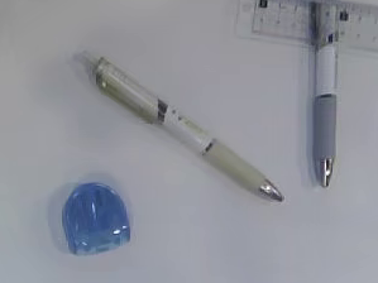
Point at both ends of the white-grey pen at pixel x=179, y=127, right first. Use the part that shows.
x=283, y=199 and x=79, y=58
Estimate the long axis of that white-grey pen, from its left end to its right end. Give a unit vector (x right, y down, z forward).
x=0.81, y=0.58, z=0.07
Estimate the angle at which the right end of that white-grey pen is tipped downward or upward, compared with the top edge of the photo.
Downward by 34°.
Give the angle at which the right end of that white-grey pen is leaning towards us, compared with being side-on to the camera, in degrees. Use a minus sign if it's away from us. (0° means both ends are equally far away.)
-3
